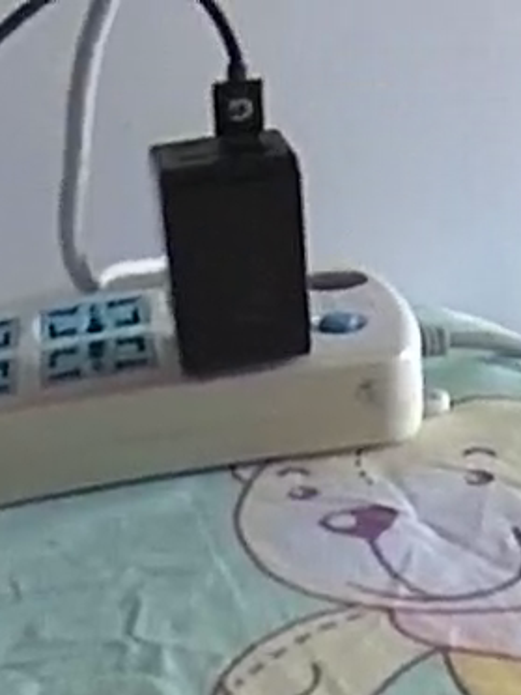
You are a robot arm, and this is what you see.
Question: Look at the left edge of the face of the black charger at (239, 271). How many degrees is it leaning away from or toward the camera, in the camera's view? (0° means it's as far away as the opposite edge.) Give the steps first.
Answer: Normal (right, down, forward): x=0.11, y=0.39, z=-0.92
Result: Toward the camera by 6°.

